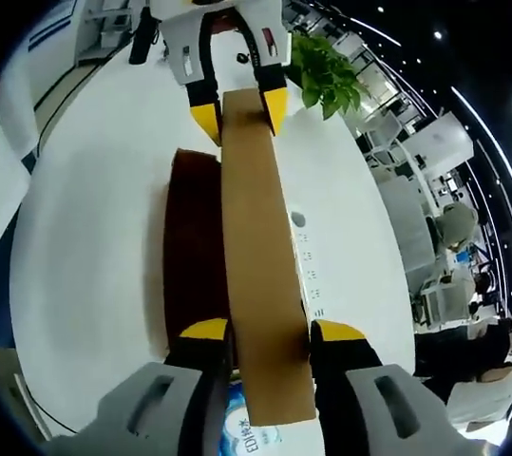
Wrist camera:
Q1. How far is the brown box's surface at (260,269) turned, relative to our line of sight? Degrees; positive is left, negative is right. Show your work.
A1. Normal (right, down, forward): [-0.07, -0.39, -0.92]
Result: 3

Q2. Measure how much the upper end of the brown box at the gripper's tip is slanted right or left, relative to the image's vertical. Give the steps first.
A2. Ends: upper (242,90); lower (279,424)
Result: Left by 6°

